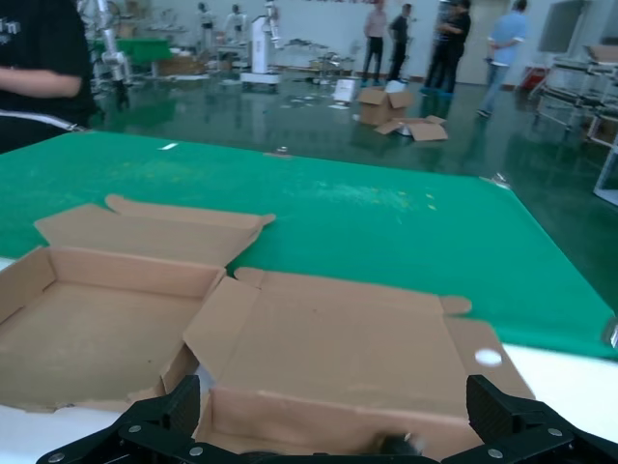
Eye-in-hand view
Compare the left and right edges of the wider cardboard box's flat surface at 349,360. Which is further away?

Right

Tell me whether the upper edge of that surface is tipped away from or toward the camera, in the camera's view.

Away

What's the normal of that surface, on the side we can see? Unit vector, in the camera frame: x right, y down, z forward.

x=0.09, y=-0.93, z=-0.36

